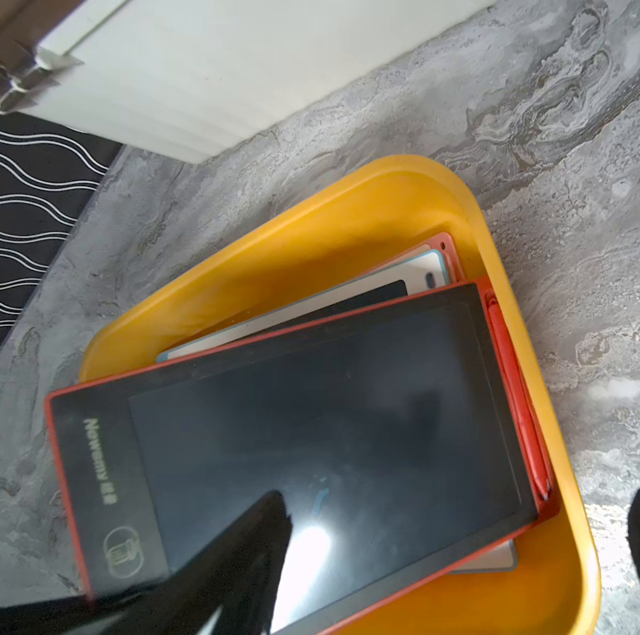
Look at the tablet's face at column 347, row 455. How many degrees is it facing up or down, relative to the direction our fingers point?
Up by 32 degrees.
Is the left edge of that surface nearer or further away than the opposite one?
Further away.
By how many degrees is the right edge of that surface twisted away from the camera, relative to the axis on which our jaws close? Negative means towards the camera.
1
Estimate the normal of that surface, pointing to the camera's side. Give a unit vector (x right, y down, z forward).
x=-0.36, y=-0.08, z=-0.93
